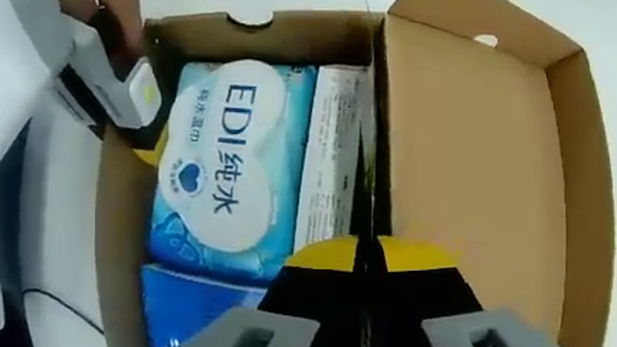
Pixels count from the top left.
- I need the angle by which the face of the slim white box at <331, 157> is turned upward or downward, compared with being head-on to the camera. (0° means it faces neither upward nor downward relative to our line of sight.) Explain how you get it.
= Normal (right, down, forward): x=-0.16, y=-0.18, z=-0.97
Result: upward by 13°
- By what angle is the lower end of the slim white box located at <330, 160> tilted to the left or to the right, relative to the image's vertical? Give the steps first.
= Ends: lower <321, 255>; upper <342, 65>
Result: to the left by 6°
